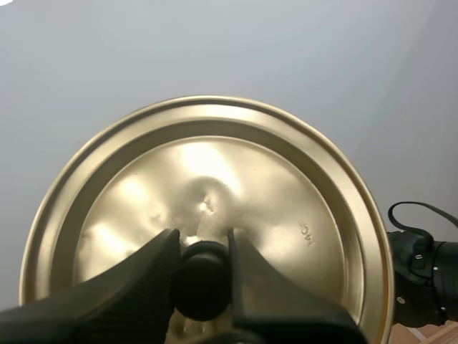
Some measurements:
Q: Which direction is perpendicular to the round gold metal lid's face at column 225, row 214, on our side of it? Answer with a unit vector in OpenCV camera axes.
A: [-0.06, -0.15, -0.99]
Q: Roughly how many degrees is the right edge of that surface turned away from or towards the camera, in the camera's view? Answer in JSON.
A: {"direction": "towards", "degrees": 4}
